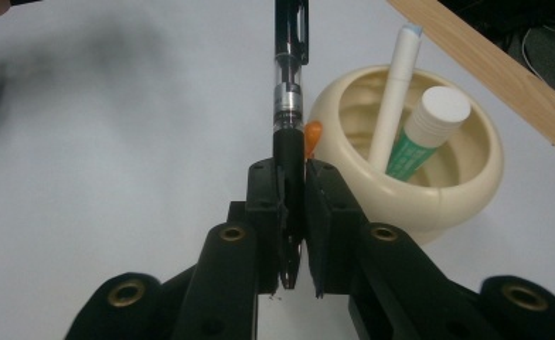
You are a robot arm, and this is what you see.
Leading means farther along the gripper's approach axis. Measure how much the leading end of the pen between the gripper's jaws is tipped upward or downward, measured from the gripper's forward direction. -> Upward by 54 degrees
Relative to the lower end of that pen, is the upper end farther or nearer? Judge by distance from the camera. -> Farther
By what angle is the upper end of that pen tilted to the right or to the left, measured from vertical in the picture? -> To the left by 1 degree
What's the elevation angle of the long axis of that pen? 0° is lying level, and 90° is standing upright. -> 12 degrees
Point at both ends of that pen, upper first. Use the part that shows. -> (288, 0) and (292, 288)
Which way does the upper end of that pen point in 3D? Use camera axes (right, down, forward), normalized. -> x=0.00, y=-0.95, z=0.32
